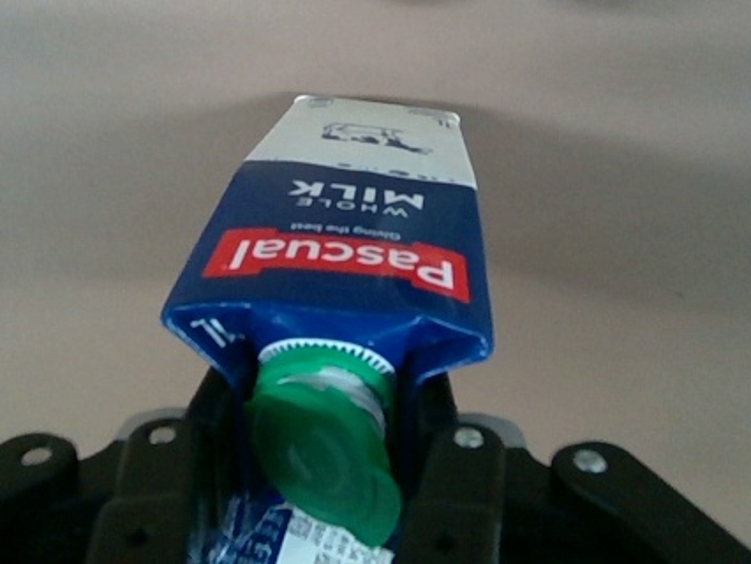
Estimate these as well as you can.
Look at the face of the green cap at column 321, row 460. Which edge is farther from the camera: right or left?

Left

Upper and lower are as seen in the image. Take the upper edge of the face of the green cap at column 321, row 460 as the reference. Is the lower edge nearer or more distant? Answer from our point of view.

More distant

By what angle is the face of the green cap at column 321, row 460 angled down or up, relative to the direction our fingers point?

7 degrees down

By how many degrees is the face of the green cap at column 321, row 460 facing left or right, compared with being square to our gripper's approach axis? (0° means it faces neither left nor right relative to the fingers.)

20 degrees left

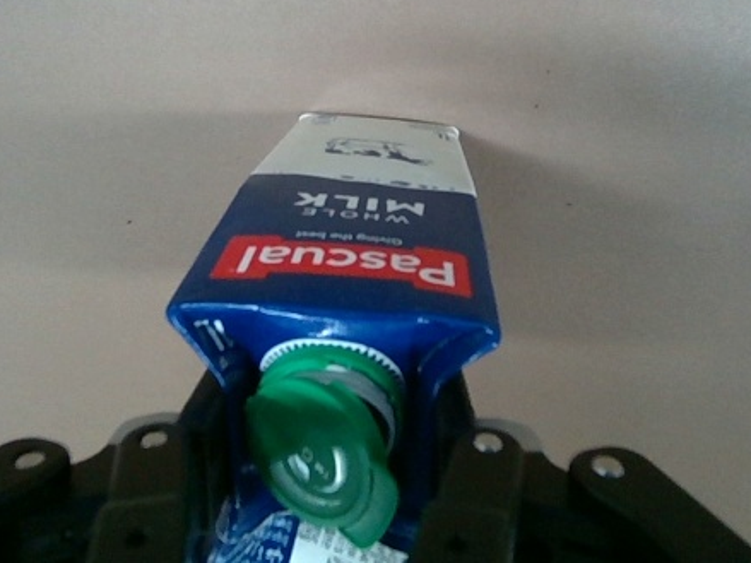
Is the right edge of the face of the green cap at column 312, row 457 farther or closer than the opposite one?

Closer

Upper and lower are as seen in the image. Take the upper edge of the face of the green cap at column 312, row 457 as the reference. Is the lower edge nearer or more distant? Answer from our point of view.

More distant

